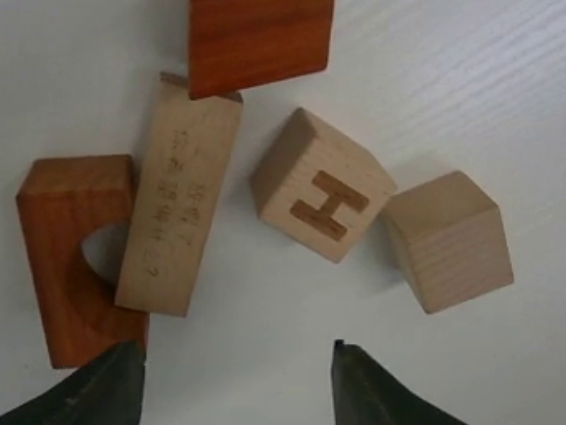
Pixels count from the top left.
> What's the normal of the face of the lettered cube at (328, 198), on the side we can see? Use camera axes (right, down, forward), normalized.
(0.13, 0.40, -0.91)
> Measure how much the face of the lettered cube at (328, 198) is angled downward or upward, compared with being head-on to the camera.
down by 23°
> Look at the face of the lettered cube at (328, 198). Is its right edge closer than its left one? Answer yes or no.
no
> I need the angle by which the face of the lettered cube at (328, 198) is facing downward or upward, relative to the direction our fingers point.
up by 20°
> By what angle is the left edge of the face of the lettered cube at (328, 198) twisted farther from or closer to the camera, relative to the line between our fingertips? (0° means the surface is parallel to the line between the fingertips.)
closer by 5°
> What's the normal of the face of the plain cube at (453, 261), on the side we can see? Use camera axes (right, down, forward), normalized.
(0.12, 0.40, -0.91)
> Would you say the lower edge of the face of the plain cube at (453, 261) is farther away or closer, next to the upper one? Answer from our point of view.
farther away
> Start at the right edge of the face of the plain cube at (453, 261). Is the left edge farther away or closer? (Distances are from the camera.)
closer
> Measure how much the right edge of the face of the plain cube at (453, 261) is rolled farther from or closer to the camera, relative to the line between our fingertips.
farther by 5°
